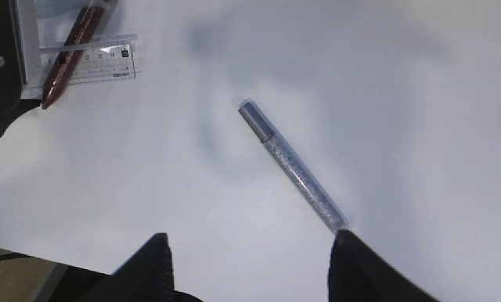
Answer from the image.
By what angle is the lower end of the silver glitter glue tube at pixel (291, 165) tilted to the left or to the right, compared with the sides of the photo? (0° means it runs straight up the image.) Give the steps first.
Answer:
Ends: lower (341, 230); upper (243, 101)
Result: To the right by 37 deg.
